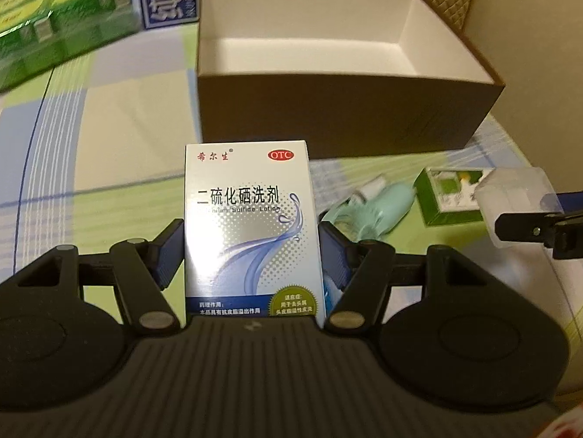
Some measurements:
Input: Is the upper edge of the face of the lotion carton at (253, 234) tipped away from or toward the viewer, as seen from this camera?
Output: Away from the viewer.
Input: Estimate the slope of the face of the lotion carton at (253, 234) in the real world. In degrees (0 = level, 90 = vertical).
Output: 11°.
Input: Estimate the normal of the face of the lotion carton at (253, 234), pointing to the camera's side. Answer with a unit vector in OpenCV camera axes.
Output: x=0.16, y=-0.27, z=-0.95
